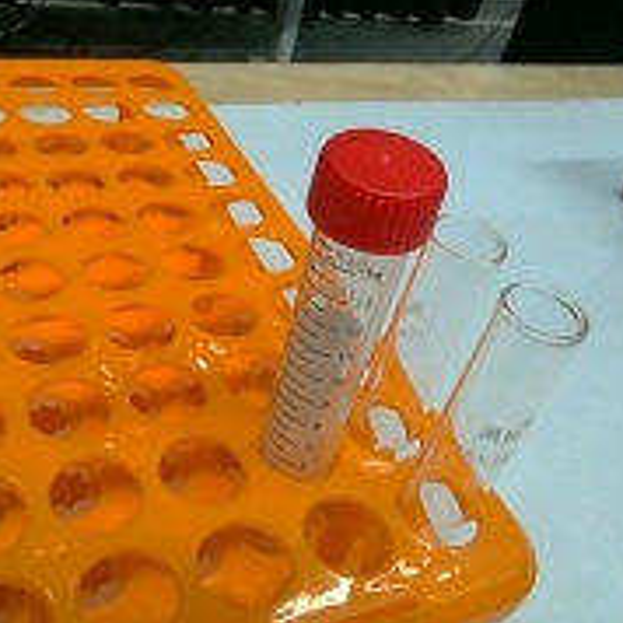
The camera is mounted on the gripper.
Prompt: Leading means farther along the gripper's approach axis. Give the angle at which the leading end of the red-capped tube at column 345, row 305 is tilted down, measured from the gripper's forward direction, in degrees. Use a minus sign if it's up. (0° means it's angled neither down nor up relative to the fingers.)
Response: 65

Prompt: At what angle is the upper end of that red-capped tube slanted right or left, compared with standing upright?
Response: Left by 1 degree.

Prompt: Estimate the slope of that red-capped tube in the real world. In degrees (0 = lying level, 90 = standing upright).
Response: 86 degrees.

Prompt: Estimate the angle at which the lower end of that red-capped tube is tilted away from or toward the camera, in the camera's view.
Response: Away by 43 degrees.

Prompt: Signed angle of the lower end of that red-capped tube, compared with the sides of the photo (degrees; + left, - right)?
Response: 18

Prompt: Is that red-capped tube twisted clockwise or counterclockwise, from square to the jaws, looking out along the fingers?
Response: Clockwise.

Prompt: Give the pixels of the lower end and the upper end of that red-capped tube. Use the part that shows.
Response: column 291, row 473 and column 400, row 134

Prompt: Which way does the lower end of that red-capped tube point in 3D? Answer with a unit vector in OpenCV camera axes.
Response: x=-0.20, y=0.72, z=0.67

